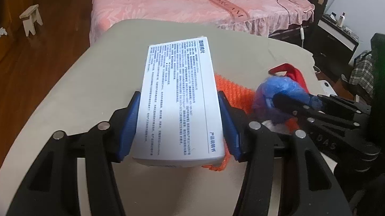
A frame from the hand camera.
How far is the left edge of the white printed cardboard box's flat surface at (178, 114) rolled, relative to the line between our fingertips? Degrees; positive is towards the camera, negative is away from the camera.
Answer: -9
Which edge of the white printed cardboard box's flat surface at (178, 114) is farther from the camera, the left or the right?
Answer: Left
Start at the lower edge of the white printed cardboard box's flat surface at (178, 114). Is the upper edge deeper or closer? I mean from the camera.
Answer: Deeper
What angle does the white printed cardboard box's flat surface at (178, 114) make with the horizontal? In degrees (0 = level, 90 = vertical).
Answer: 15°
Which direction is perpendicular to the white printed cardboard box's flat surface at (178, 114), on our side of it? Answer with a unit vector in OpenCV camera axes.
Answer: x=-0.08, y=-0.45, z=-0.89
